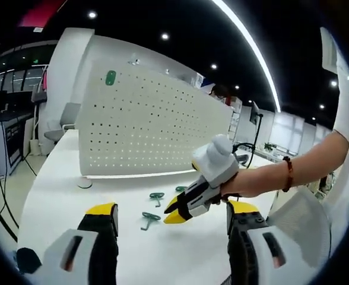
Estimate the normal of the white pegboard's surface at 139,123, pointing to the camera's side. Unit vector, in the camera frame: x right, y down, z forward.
(0.57, 0.30, -0.76)
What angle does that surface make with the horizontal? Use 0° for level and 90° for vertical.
90 degrees
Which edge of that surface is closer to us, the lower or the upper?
upper
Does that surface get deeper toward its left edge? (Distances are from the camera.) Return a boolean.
false
